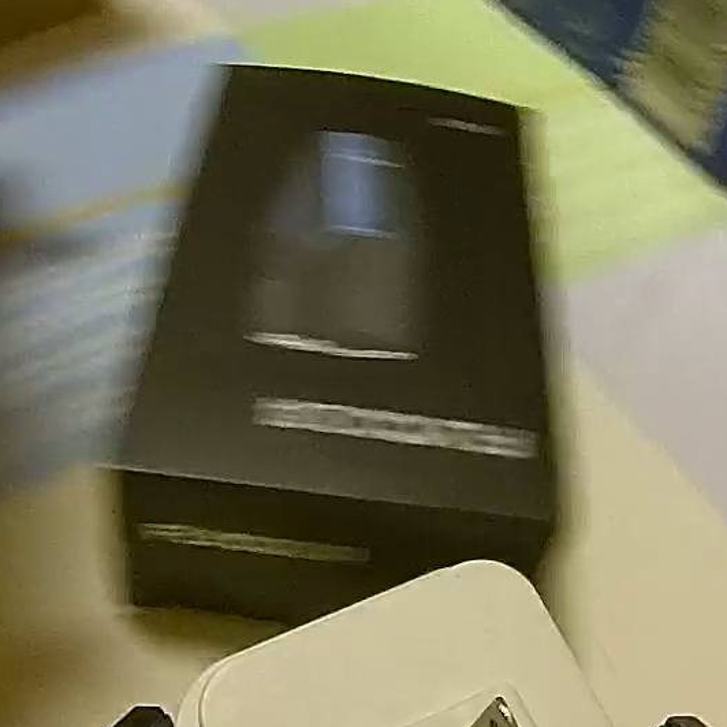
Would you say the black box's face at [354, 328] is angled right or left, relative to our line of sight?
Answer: Right.
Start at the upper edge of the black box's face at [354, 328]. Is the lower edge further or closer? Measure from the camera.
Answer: Closer.
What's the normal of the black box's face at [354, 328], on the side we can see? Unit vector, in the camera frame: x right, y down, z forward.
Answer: (0.12, -0.65, -0.75)
